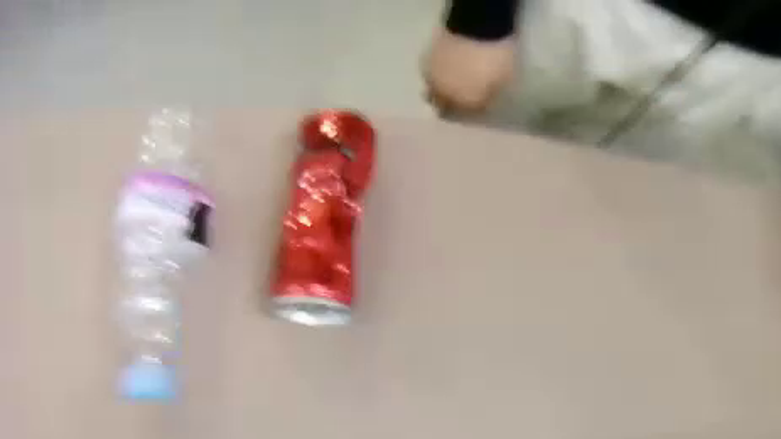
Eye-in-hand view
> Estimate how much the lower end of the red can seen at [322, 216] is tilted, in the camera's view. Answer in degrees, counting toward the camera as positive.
23
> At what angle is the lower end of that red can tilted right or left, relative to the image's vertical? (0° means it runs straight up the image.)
9 degrees left.
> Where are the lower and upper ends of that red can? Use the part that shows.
[307, 324] and [341, 109]
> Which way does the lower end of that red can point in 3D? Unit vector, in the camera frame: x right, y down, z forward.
x=-0.10, y=0.92, z=-0.39
